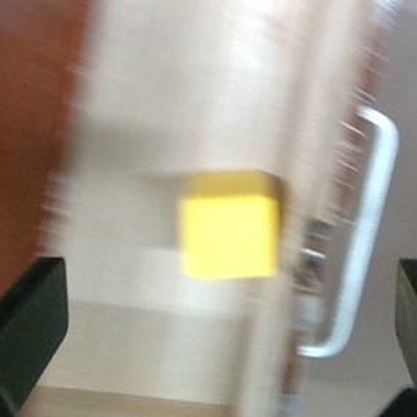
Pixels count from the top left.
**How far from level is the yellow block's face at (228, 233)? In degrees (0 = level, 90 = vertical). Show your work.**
Normal (right, down, forward): (-0.08, 0.34, -0.94)
Up: (-0.05, 0.37, -0.93)
Result: 3 deg.

